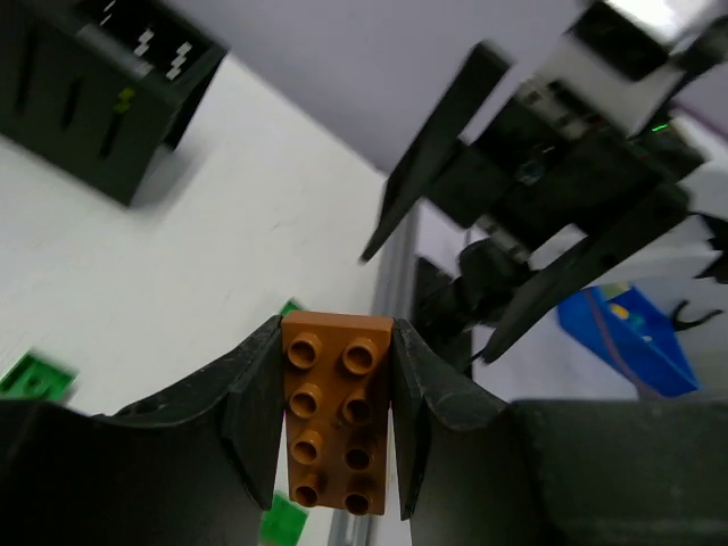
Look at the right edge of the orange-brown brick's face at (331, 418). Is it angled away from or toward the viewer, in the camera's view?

Toward.

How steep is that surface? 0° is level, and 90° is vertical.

65 degrees.

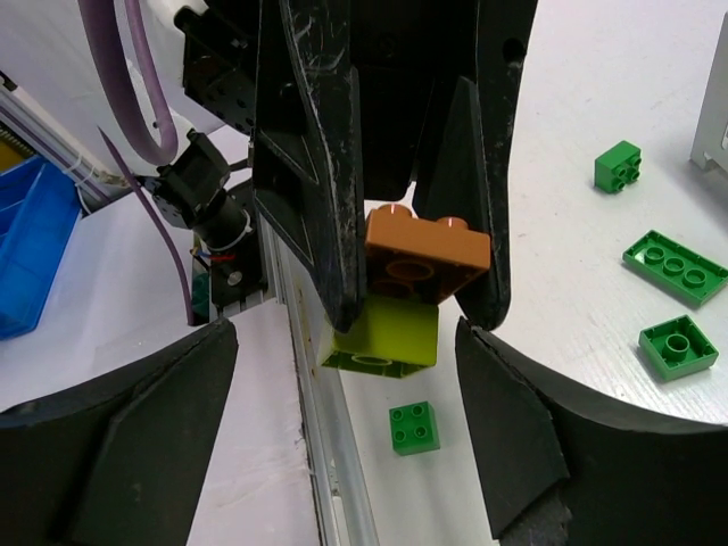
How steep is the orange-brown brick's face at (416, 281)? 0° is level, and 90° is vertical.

80 degrees.

